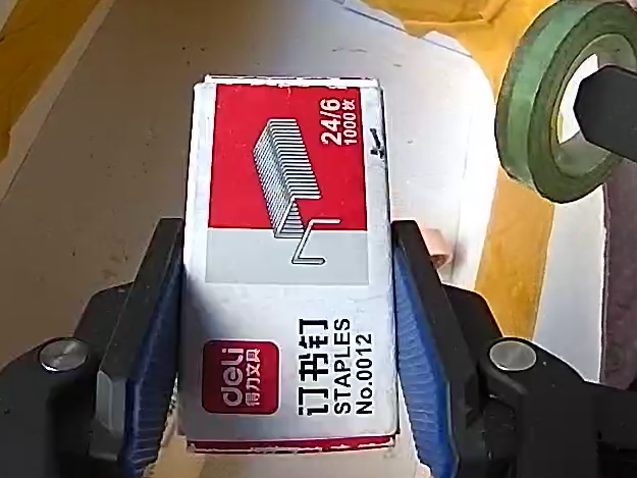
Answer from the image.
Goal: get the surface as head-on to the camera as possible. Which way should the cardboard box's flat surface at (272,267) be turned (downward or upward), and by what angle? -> turn it 11° down
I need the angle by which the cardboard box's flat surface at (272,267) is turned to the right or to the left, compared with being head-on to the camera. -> 2° right
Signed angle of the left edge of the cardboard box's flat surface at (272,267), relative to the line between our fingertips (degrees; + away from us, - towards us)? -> -2
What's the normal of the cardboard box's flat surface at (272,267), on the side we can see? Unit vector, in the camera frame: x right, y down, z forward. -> x=0.10, y=-0.24, z=-0.97
